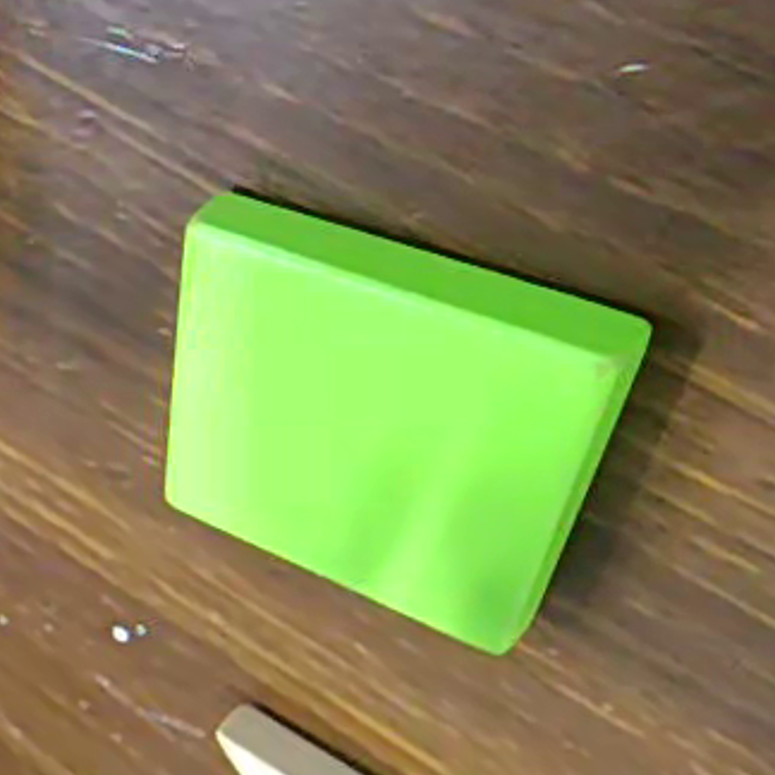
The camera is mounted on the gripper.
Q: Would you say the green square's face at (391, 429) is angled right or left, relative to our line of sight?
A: left
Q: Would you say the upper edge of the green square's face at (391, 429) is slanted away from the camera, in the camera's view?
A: no
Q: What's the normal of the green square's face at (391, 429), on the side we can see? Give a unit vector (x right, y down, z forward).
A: (-0.45, 0.54, -0.71)
